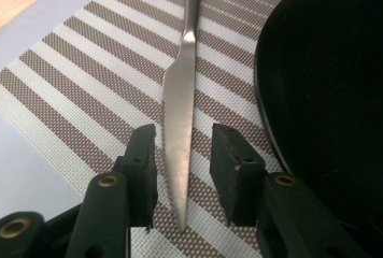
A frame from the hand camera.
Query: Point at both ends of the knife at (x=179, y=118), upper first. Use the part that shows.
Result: (x=187, y=0) and (x=172, y=230)
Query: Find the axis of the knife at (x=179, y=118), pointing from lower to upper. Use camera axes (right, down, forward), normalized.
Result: x=0.04, y=-0.91, z=0.41
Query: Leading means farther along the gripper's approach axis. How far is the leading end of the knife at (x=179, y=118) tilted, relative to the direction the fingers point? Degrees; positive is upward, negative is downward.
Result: 48
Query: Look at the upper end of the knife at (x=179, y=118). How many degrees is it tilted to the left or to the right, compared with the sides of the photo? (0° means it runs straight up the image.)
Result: 4° right
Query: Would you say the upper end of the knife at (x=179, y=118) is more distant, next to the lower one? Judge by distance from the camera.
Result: Yep
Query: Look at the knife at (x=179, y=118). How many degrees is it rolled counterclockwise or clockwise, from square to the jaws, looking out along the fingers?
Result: 7° CW
